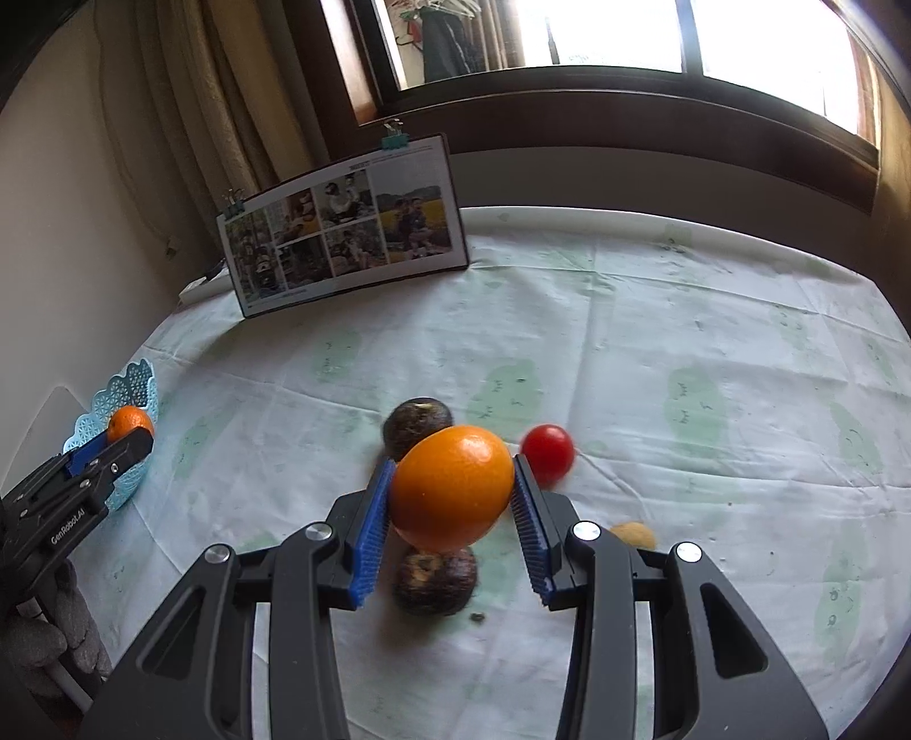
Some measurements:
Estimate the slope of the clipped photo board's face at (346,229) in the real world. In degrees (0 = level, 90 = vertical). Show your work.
Normal (right, down, forward): x=-0.08, y=0.45, z=-0.89
Up: x=-0.20, y=-0.70, z=-0.69
Result: 72°.
